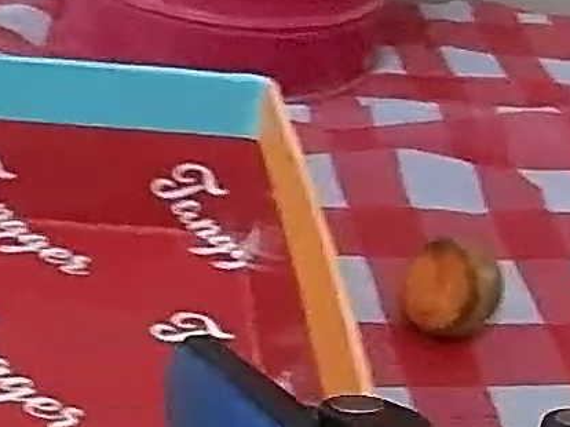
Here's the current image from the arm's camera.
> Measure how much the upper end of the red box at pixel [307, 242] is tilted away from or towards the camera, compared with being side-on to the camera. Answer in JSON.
{"direction": "away", "degrees": 56}
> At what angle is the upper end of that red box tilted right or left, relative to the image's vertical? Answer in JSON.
{"direction": "left", "degrees": 16}
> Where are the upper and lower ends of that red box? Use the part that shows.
[260, 88] and [349, 398]
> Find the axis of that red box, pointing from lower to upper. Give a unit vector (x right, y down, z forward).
x=-0.15, y=-0.54, z=0.83
